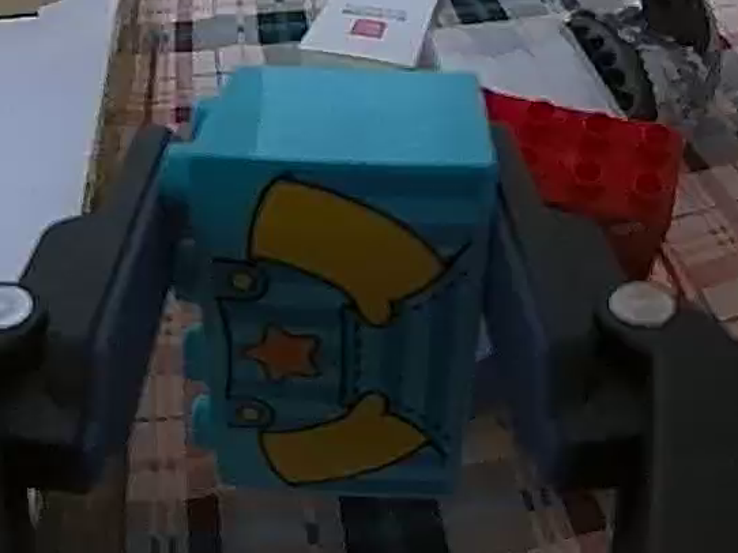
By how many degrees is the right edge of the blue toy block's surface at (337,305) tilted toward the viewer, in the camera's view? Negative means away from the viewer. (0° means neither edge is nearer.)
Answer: 5
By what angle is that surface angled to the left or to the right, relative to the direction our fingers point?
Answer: 5 deg to the left
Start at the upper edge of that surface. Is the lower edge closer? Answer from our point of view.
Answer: no
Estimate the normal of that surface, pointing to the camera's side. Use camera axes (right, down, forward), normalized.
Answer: x=-0.03, y=0.57, z=-0.82
